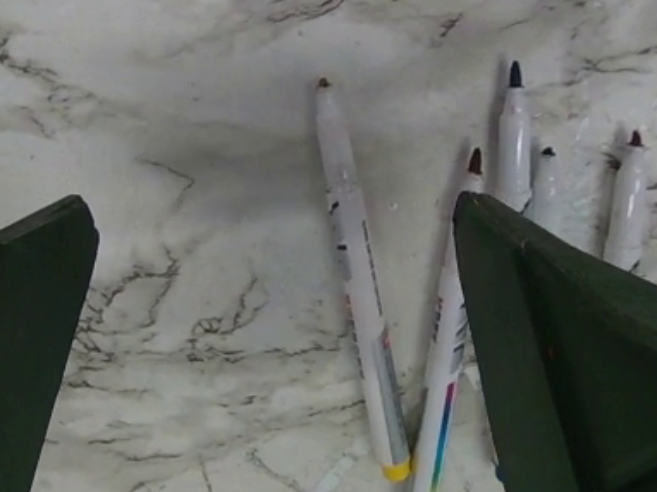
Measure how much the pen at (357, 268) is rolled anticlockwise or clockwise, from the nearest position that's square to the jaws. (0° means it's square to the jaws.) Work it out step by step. Ends: upper (321, 78); lower (397, 481)
Axis, lower to upper (right, down, forward): (-0.18, -0.89, -0.41)
Fingers: (-0.03, -0.87, 0.49)
Result: Anticlockwise by 13°.
